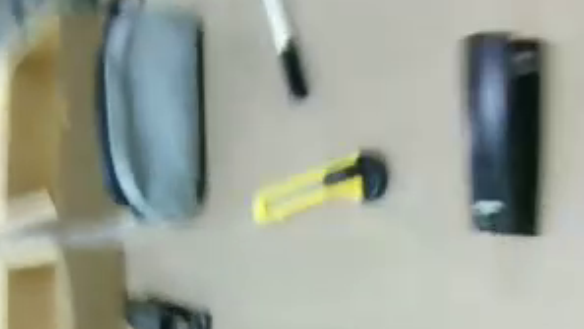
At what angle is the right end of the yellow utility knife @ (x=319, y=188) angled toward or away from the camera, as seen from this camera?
50° toward.
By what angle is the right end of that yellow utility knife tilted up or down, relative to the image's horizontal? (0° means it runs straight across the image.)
17° up.
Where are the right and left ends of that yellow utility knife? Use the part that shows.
(x=386, y=167) and (x=251, y=208)
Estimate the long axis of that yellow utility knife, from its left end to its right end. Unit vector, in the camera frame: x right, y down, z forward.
[0.60, -0.22, -0.77]
